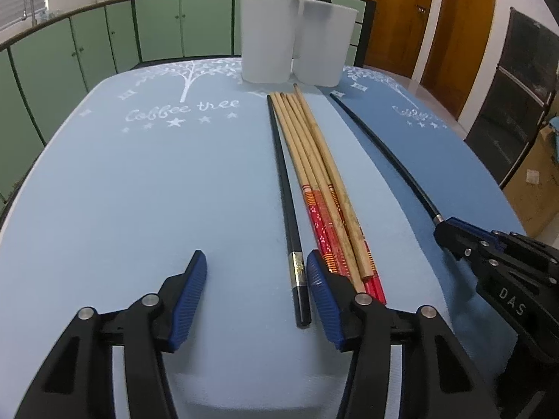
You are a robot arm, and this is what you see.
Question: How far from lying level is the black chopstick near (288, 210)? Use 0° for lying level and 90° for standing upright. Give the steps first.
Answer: Ends: upper (268, 95); lower (303, 326)
Axis, lower to upper (right, down, forward): (-0.10, -0.80, 0.59)
Up: (0.12, -0.59, -0.80)
Result: 1°.

